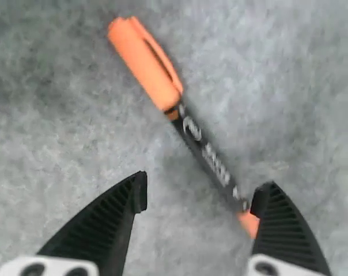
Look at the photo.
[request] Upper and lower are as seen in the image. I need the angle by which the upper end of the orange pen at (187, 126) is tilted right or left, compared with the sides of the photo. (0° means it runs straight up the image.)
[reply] left by 33 degrees
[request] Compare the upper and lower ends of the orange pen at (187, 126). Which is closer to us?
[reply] the upper end
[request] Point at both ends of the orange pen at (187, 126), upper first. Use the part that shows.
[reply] (118, 17) and (257, 235)
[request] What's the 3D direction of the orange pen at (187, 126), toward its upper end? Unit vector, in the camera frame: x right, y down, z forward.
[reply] [-0.52, -0.78, -0.34]
